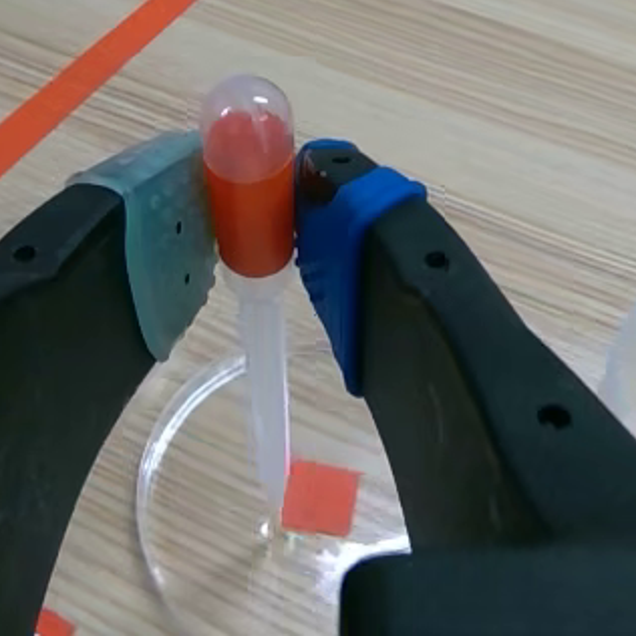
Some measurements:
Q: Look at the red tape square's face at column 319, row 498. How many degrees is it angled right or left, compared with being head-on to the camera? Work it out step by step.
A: Normal (right, down, forward): x=0.10, y=-0.56, z=-0.82
Result: 6 degrees right
